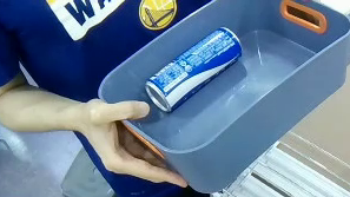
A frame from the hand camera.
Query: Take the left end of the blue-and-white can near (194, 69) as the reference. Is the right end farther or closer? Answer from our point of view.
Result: farther
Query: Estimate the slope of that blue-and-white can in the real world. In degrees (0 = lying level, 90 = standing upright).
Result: 3°
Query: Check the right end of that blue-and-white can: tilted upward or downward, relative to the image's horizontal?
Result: upward
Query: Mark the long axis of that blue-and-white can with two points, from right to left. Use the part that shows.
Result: (238, 38) and (152, 101)
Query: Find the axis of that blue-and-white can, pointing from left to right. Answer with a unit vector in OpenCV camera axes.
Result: x=0.76, y=-0.59, z=0.27
